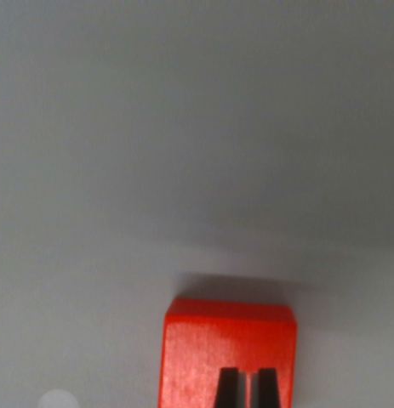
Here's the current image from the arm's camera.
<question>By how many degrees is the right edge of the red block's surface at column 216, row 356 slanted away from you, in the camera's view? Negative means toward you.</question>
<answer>-3</answer>
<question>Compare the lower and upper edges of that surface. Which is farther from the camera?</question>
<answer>The lower edge.</answer>
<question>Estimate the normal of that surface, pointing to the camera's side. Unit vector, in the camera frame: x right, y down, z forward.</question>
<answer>(-0.09, 0.08, -0.99)</answer>
